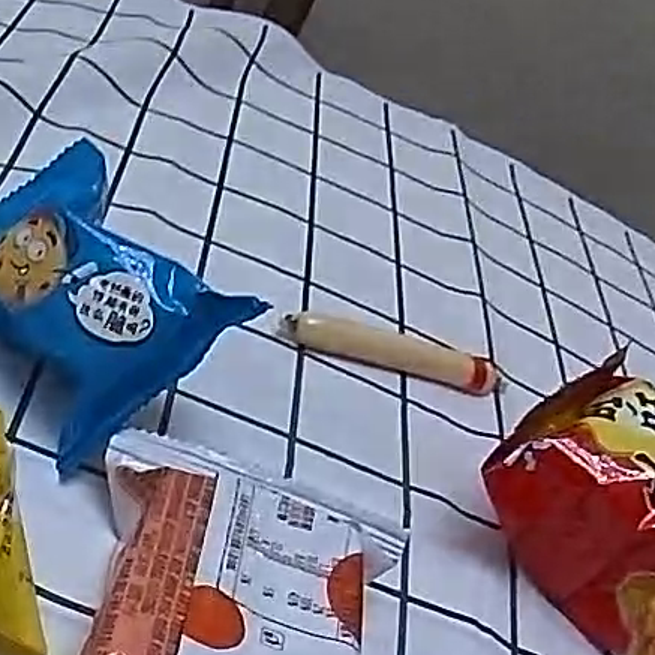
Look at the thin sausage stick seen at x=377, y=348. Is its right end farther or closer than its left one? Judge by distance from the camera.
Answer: farther
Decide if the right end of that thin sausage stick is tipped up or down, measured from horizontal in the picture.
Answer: down
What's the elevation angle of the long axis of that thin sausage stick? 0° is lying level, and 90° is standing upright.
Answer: 2 degrees
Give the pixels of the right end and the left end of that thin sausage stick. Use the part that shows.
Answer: x=497, y=380 and x=256, y=319
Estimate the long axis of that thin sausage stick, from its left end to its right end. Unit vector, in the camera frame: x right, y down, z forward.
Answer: (0.89, 0.19, 0.43)
